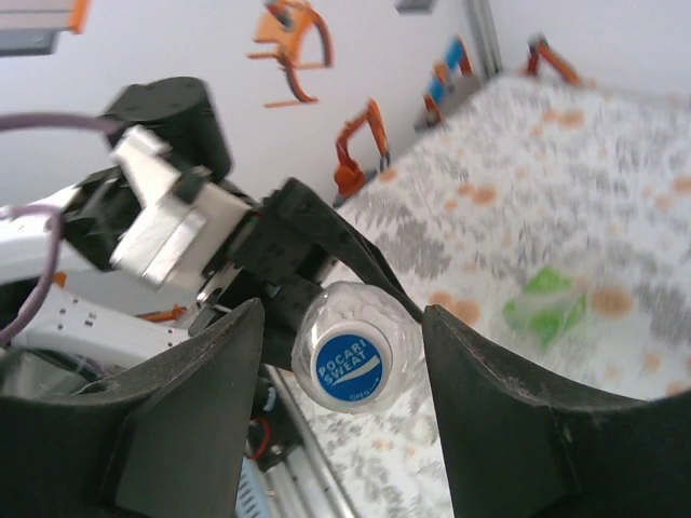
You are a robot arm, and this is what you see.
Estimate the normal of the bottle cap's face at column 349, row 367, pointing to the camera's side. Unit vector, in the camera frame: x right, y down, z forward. [-0.02, -0.06, -1.00]
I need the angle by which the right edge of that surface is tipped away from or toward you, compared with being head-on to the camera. 1 degree toward
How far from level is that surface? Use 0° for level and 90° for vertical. 45 degrees
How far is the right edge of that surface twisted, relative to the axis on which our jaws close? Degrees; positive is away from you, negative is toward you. -1
